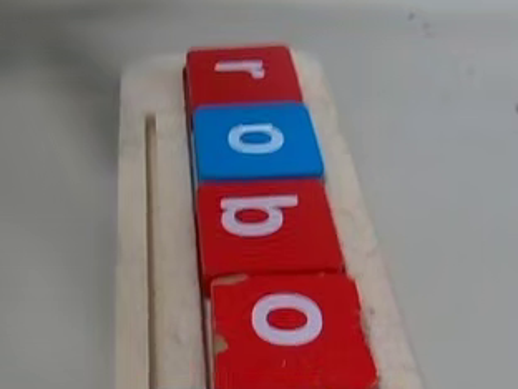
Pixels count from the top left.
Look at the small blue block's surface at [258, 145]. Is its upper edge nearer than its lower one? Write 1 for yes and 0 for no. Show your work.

Normal (right, down, forward): [0.03, -0.78, -0.62]
Result: 0

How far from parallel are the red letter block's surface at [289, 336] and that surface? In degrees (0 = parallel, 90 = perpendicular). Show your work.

Normal (right, down, forward): [0.03, -0.79, -0.61]
Other normal: [0.03, -0.78, -0.62]
Result: 1°.

